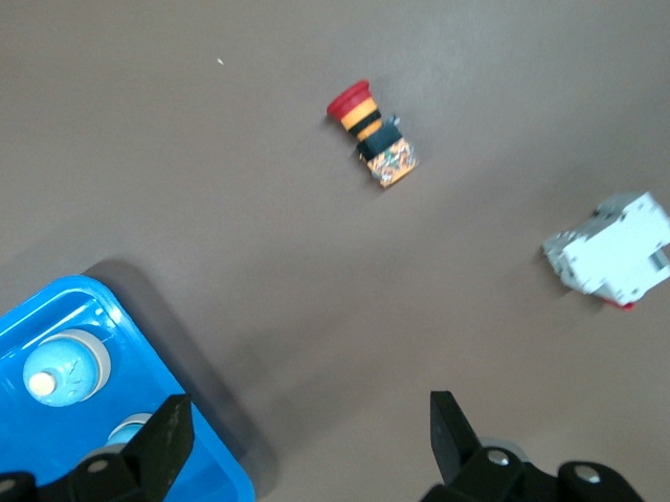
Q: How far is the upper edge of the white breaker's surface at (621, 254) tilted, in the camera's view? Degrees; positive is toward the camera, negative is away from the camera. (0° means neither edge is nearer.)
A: 10
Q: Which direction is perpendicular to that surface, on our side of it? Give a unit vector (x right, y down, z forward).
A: [-0.02, 0.13, -0.99]
